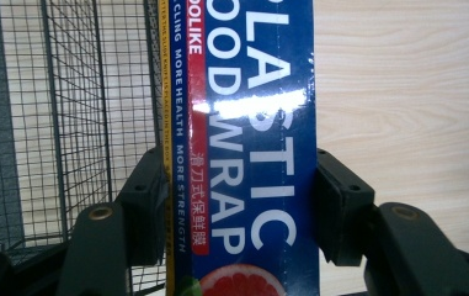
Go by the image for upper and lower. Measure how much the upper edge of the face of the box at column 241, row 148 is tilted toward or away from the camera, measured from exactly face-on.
Away from the camera by 3°

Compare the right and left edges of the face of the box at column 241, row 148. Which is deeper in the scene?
The right edge

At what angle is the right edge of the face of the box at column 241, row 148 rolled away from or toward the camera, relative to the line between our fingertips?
Away from the camera by 12°

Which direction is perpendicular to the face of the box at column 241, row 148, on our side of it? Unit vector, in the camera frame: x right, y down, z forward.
[0.30, -0.05, -0.95]

